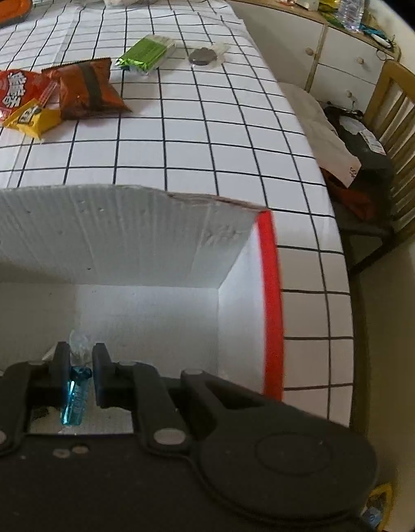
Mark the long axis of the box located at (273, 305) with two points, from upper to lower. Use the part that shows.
(261, 211) and (272, 400)
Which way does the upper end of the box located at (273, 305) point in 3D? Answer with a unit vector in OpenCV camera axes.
(-0.03, -0.92, 0.38)
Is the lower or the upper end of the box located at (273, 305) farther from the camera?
upper
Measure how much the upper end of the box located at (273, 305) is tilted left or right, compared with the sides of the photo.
3° left
